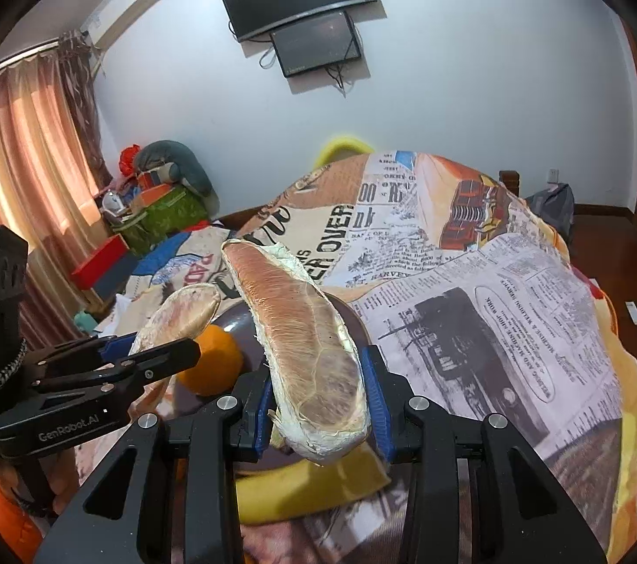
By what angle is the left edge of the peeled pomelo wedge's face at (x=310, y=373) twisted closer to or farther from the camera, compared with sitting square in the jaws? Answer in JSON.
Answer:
{"direction": "closer", "degrees": 15}
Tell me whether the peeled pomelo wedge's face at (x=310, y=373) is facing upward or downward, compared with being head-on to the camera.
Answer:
Up.
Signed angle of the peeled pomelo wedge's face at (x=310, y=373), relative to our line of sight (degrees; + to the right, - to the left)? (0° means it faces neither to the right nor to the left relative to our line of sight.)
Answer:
14
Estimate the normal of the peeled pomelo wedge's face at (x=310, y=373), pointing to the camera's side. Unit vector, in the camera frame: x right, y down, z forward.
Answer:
[0.25, -0.62, -0.74]
